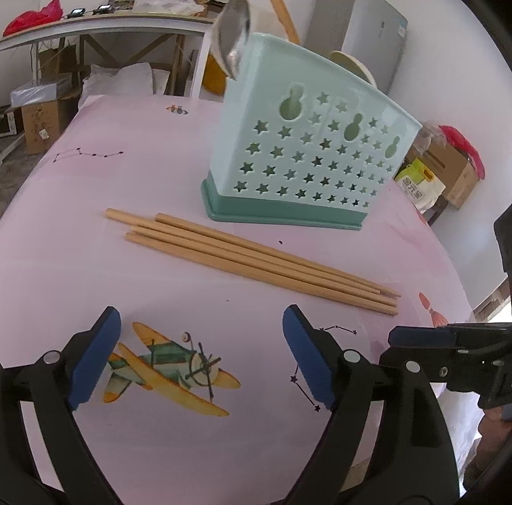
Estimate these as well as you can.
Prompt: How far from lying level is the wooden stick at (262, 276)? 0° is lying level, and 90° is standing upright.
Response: 0 deg

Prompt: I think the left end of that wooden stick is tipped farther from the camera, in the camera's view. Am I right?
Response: nope

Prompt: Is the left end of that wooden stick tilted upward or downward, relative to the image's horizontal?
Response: up

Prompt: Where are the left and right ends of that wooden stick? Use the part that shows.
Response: (125, 235) and (398, 312)

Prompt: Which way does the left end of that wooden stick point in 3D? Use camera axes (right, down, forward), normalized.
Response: (-0.94, -0.28, -0.21)

